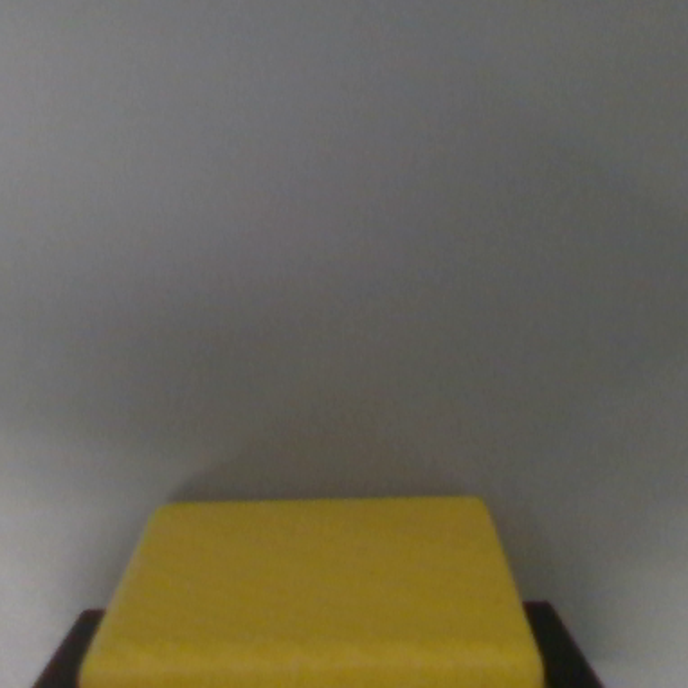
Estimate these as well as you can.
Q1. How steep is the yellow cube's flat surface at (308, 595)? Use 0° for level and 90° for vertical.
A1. 85 degrees

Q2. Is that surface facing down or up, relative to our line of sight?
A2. up

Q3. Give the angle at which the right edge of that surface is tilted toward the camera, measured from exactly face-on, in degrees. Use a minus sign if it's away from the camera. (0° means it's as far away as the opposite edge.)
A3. 2

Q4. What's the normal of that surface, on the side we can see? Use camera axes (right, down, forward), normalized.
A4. [-0.01, -0.96, -0.29]

